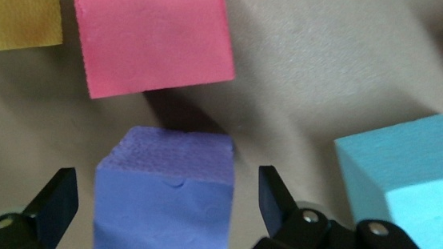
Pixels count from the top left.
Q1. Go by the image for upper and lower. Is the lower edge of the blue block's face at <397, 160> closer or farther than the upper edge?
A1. closer

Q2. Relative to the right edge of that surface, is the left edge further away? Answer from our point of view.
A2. yes

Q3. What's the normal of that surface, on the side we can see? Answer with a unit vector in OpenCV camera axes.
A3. [-0.30, -0.92, -0.27]

